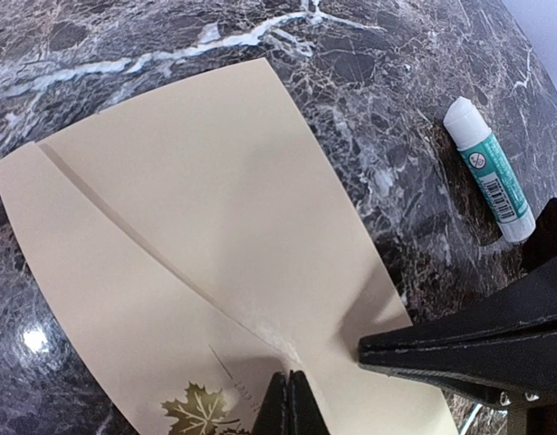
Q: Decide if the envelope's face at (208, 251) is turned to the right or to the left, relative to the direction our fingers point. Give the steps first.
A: Normal (right, down, forward): (0.37, -0.18, -0.91)
Fingers: (0.02, -0.40, 0.92)
Result: to the right
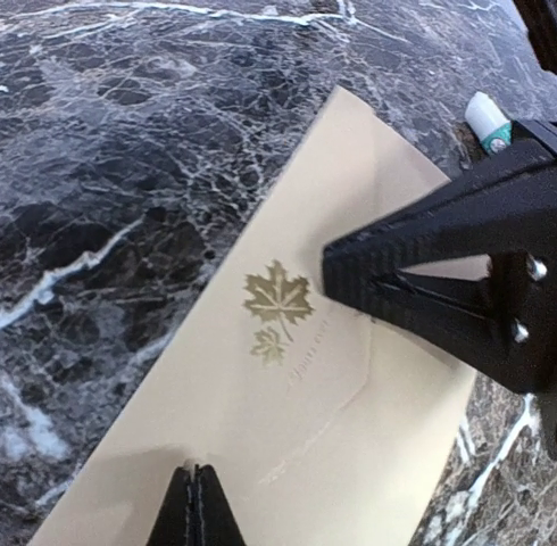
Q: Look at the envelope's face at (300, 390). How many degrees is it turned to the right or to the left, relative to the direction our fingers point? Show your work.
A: Normal (right, down, forward): (0.39, -0.32, -0.87)
Fingers: (-0.21, -0.40, 0.89)
Result: to the right by 15°
